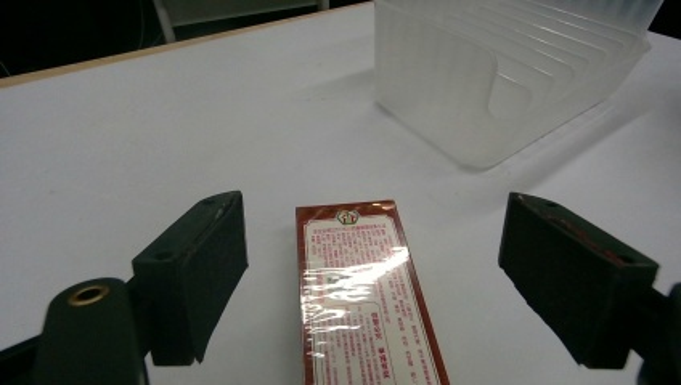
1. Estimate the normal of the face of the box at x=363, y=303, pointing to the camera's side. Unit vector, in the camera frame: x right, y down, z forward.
(0.01, -0.72, -0.70)
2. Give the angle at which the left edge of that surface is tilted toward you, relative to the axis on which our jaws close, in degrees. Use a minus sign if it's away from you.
1
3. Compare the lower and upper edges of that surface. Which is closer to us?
the lower edge
